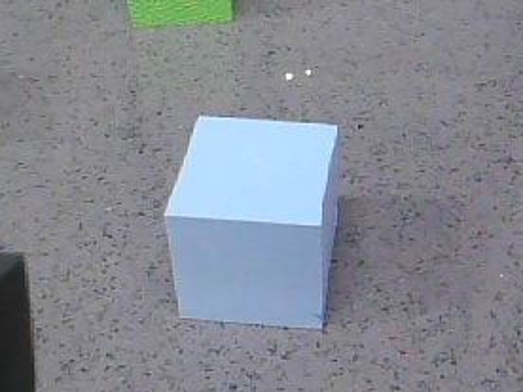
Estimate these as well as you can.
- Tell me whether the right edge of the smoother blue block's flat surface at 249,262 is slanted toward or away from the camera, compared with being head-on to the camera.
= Toward
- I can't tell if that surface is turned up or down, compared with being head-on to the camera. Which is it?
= Down
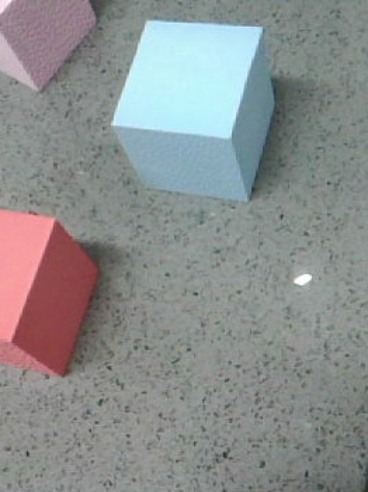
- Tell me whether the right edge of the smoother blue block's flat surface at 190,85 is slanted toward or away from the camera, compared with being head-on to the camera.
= Toward
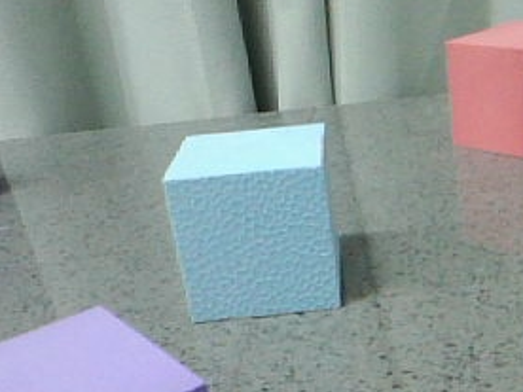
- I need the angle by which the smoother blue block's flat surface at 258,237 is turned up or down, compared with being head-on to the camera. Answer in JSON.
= {"direction": "down", "degrees": 22}
